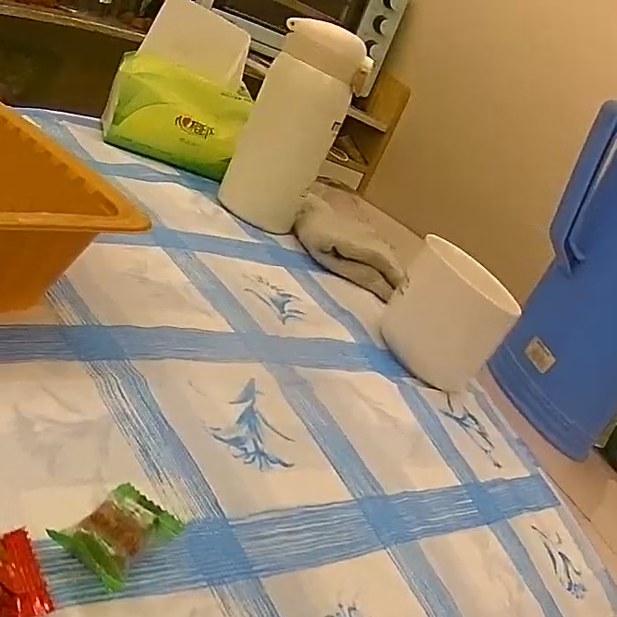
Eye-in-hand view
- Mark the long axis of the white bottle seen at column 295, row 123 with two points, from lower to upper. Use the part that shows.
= column 251, row 224 and column 336, row 23
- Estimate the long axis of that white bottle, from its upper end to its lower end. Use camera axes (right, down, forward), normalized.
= [-0.48, 0.80, 0.37]
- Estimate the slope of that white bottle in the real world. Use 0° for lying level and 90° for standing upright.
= 90 degrees
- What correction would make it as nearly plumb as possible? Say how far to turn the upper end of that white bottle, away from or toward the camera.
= 0 degrees
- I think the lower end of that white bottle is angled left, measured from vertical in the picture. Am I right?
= Yes
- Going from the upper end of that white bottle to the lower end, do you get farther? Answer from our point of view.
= Yes
